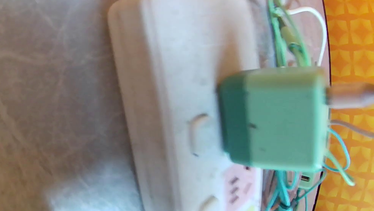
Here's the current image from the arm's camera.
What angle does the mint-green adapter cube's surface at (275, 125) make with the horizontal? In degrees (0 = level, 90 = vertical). 75°.
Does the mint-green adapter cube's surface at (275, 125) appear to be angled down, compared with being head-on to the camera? Yes.
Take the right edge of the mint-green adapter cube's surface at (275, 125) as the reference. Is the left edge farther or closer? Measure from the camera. Farther.
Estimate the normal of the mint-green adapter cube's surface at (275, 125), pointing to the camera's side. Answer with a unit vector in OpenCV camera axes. [-0.44, 0.33, -0.83]
